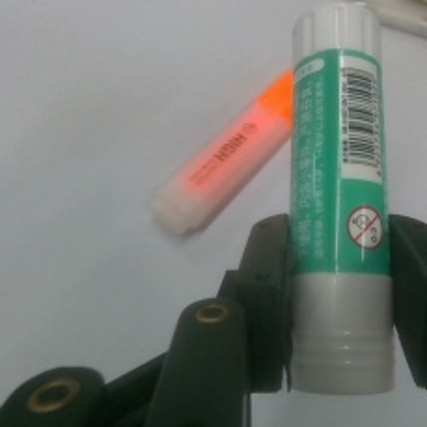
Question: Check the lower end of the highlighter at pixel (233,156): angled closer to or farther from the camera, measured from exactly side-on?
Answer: closer to the camera

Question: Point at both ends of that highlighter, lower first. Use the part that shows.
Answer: (165,227) and (302,84)

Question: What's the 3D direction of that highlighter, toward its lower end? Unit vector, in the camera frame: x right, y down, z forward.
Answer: [-0.64, 0.72, -0.27]

